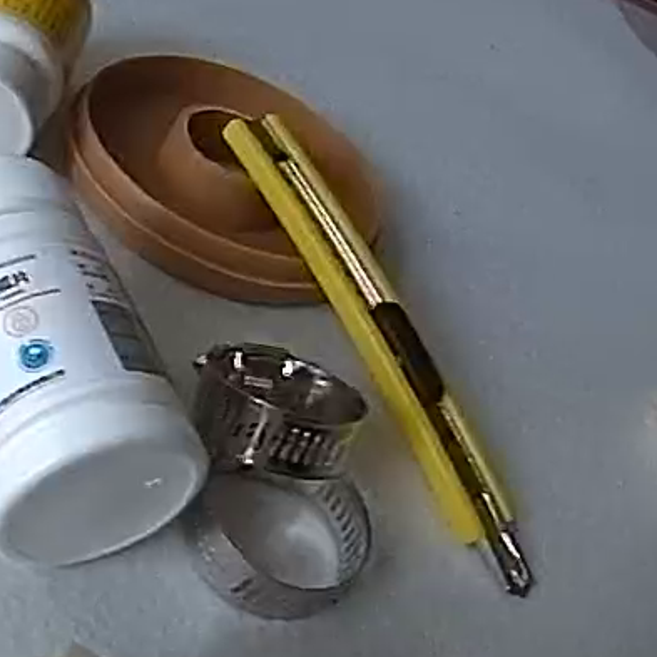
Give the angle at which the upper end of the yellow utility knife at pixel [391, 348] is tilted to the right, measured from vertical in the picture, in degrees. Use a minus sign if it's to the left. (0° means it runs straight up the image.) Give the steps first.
Ends: upper [242, 112]; lower [517, 598]
Result: -30

